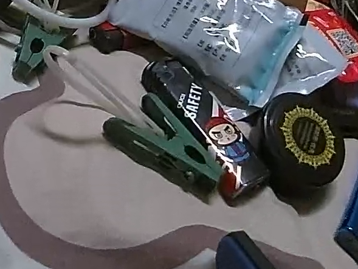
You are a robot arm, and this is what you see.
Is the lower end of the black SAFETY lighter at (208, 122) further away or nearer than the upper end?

Nearer.

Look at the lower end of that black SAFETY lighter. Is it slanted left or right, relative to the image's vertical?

Right.

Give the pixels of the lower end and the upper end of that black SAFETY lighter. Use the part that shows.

(257, 189) and (155, 58)

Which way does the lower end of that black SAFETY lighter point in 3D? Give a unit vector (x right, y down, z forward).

(0.53, 0.73, -0.43)

